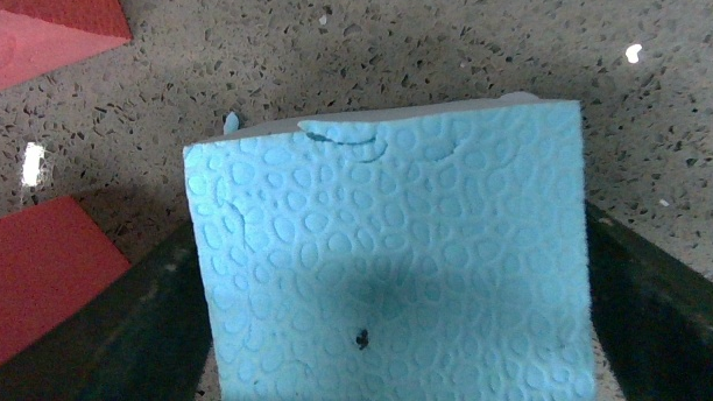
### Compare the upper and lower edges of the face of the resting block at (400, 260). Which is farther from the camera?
the lower edge

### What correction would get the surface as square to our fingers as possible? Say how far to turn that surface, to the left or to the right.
turn it 2 degrees to the right

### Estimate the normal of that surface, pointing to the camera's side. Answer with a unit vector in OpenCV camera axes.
(-0.01, 0.19, -0.98)

